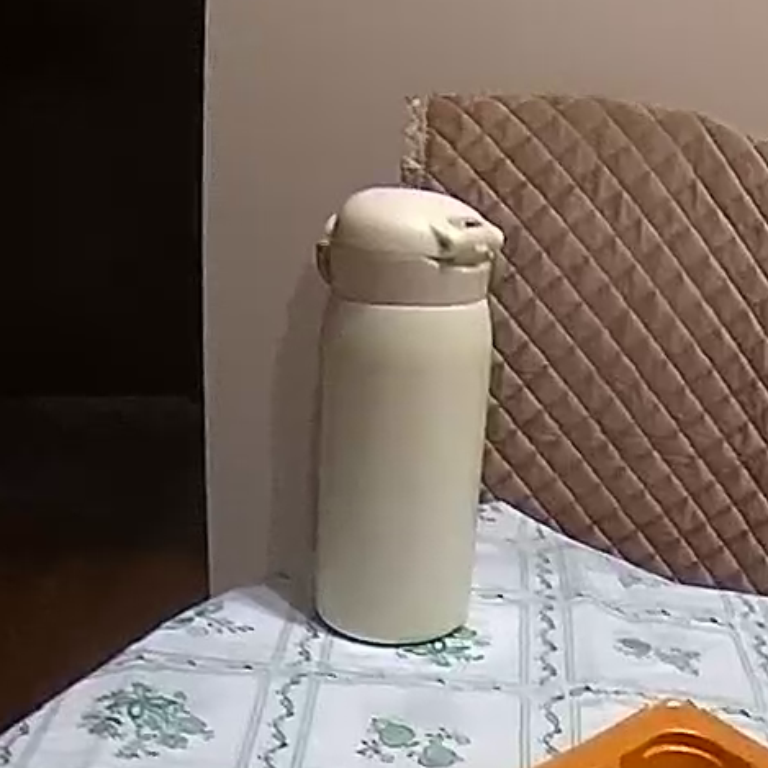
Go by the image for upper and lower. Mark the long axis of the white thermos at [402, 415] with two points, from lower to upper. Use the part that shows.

[389, 646] and [417, 186]

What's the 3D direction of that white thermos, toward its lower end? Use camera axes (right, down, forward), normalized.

[-0.05, 0.96, 0.29]

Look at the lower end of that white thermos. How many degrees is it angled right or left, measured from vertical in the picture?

3° left.

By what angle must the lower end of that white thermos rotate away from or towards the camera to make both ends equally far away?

Turn it 19° towards the camera.

